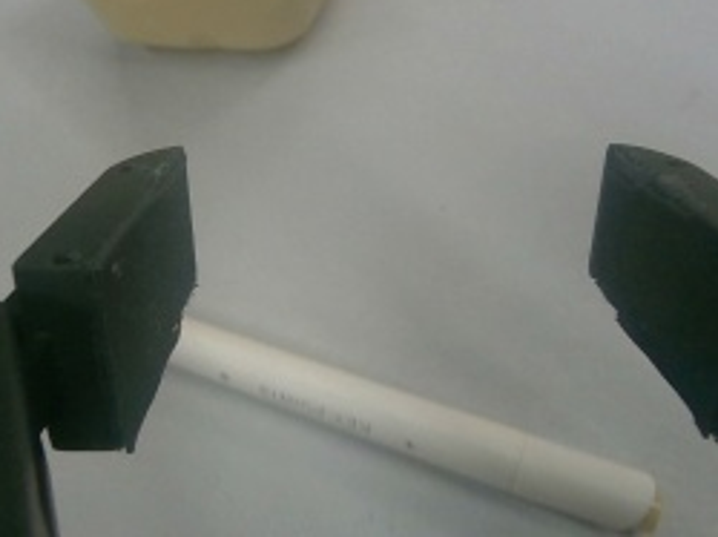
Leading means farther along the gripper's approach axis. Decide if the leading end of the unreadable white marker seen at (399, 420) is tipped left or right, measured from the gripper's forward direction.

left

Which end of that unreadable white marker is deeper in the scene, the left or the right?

the left end

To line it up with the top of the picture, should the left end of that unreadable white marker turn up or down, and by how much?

turn it down by 21°

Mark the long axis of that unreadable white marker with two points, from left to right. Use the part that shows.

(176, 337) and (655, 516)

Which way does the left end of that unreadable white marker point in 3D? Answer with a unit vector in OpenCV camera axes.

(-0.92, -0.28, 0.26)

